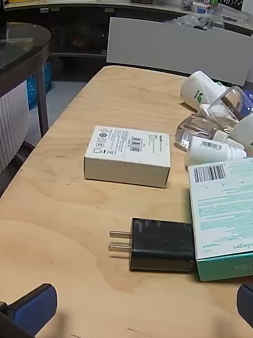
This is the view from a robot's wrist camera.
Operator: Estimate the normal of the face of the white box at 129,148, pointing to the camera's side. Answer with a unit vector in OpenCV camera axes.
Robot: x=0.10, y=-0.78, z=-0.62
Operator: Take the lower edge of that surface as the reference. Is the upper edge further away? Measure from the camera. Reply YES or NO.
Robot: YES
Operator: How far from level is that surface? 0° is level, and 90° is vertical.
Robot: 1 degree
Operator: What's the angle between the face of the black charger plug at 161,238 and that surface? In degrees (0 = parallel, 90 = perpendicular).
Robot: 2 degrees
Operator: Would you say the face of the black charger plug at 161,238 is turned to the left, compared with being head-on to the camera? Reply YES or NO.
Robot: NO
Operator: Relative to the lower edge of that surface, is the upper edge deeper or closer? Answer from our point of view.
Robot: deeper
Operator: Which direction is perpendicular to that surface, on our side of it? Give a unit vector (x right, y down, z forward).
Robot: x=0.07, y=-0.76, z=-0.64
